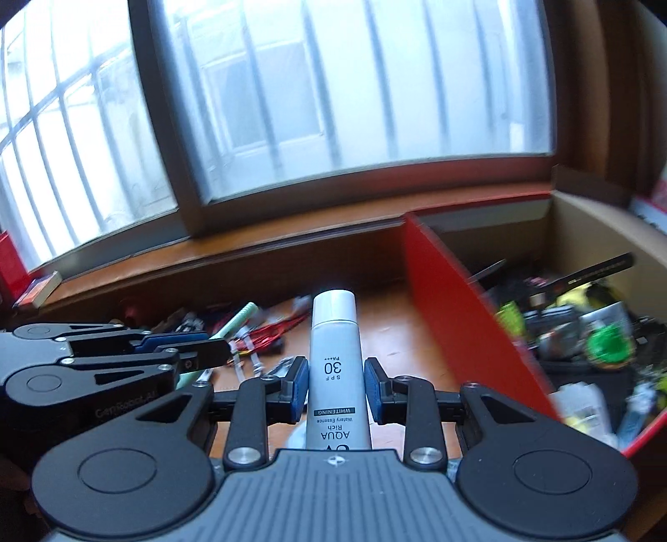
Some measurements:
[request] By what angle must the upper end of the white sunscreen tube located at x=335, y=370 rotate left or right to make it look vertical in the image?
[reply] Turn it right by 2°.
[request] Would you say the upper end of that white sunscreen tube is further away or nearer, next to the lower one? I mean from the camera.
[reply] Further away.
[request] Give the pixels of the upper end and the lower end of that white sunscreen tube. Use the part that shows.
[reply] x=333, y=290 and x=338, y=450
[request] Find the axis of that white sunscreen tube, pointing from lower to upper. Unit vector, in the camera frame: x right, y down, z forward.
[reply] x=-0.02, y=-0.60, z=0.80
